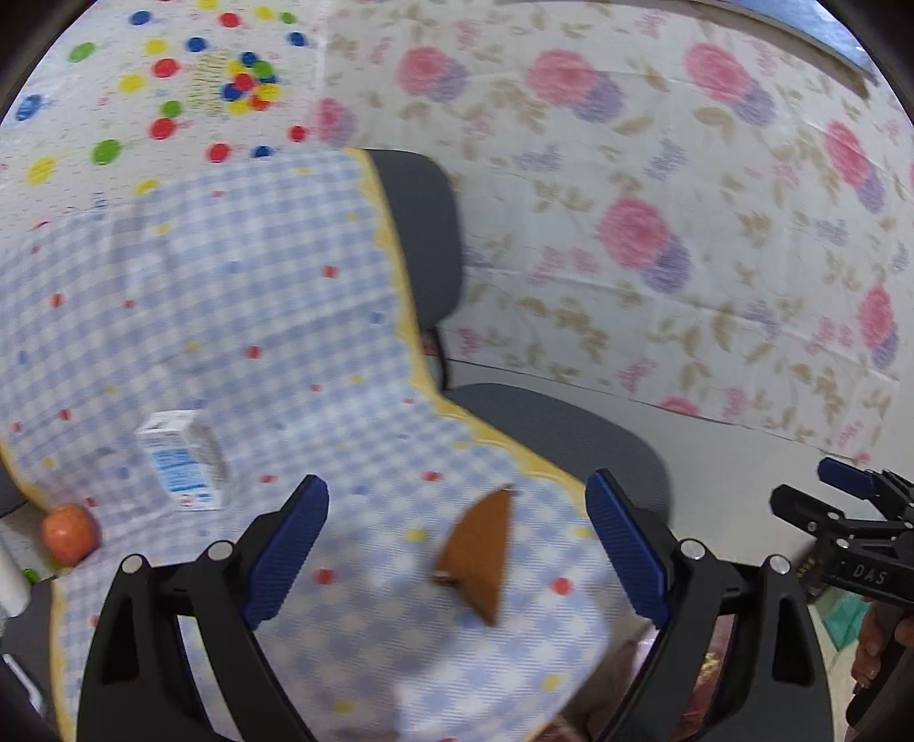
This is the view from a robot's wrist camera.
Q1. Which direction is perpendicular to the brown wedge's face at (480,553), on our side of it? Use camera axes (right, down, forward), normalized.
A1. [-0.04, -0.93, -0.37]

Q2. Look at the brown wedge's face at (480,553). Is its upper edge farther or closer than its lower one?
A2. Farther

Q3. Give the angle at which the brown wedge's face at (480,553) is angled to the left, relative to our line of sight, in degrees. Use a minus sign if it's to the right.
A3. 0

